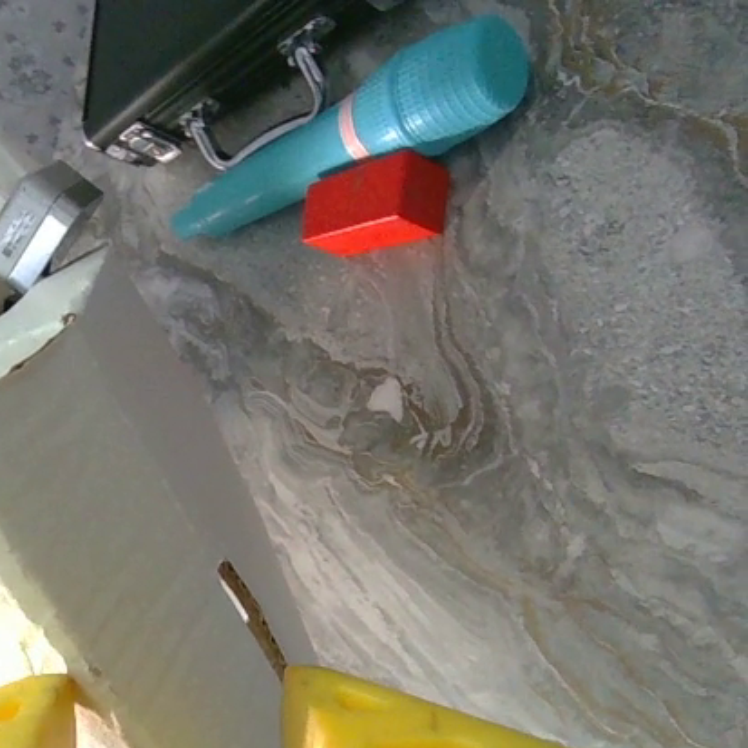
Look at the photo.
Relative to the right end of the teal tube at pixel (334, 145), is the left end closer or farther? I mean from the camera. farther
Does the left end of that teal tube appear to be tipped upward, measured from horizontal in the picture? no
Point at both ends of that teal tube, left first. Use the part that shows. (175, 231) and (523, 43)
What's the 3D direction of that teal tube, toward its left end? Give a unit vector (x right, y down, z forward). (-0.69, 0.07, 0.72)
